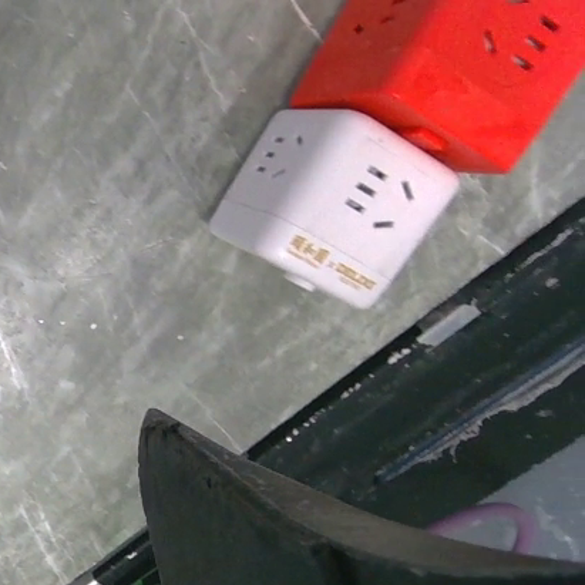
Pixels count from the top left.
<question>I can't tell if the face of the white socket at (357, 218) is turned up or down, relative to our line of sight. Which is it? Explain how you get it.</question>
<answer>Normal (right, down, forward): [0.49, 0.28, -0.83]
Result: down</answer>
